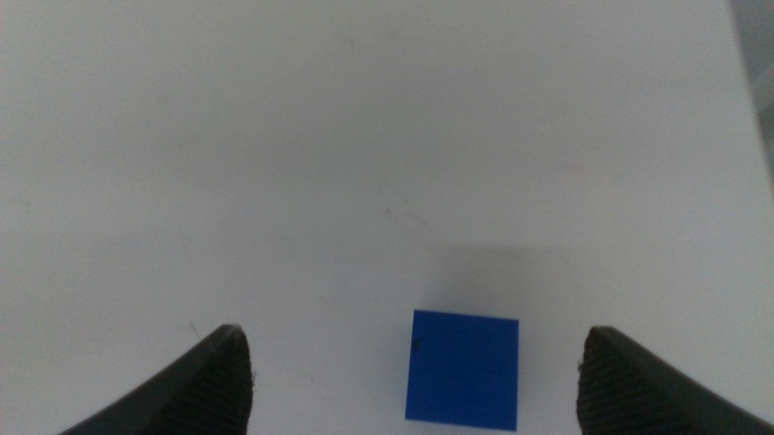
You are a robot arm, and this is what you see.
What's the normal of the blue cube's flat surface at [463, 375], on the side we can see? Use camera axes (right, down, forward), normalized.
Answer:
[-0.04, -0.37, -0.93]
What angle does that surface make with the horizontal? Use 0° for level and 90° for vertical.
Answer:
2 deg.
